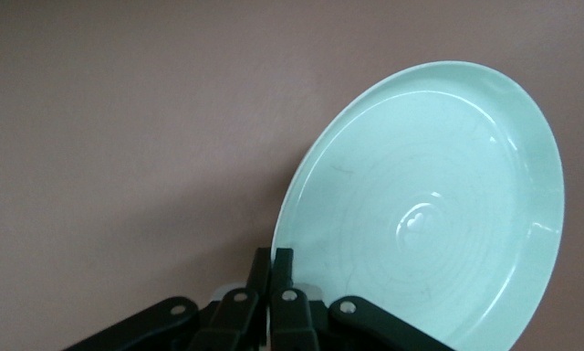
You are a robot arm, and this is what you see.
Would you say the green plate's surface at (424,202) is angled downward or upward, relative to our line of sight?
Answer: Down
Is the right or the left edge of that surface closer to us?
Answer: Left
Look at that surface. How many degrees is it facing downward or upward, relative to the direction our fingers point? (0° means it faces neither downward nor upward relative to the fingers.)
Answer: 3° down
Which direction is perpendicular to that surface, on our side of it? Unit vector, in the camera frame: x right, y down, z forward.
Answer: (0.27, 0.24, -0.93)
